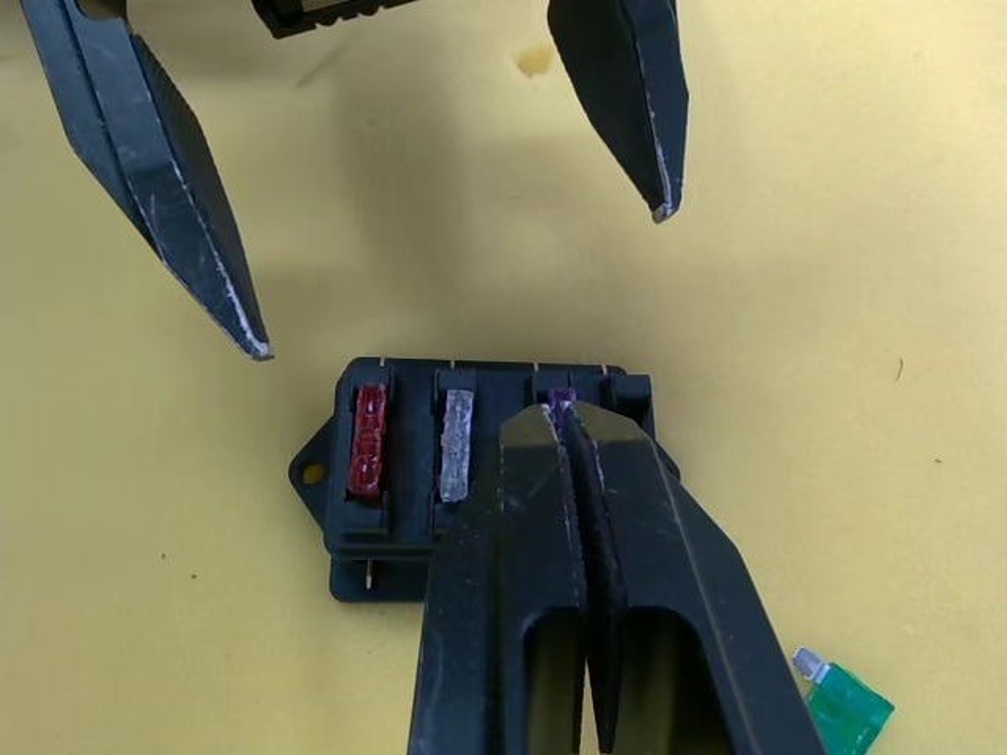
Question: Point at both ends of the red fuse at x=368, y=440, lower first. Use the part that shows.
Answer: x=363, y=498 and x=373, y=383

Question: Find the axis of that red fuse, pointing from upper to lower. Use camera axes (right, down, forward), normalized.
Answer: (-0.01, 0.93, -0.38)

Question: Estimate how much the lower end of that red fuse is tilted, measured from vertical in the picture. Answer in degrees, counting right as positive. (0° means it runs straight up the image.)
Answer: -5

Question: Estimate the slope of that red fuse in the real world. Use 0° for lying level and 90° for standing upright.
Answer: 2°

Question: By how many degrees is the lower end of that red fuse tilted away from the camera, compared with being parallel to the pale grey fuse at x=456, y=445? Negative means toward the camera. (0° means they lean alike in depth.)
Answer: -1

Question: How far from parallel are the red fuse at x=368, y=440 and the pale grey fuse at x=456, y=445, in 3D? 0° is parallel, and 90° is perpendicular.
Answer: 1°

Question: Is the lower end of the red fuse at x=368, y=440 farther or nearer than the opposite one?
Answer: nearer

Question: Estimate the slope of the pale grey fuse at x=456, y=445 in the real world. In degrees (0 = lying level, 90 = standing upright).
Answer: 1°

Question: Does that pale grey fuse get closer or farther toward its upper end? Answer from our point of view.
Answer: farther

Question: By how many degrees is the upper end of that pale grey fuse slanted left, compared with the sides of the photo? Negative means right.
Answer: -3

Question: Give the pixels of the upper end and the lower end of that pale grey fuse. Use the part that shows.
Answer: x=459, y=389 and x=453, y=501

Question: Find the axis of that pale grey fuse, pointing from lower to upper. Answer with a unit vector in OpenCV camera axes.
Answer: (0.02, -0.93, 0.36)

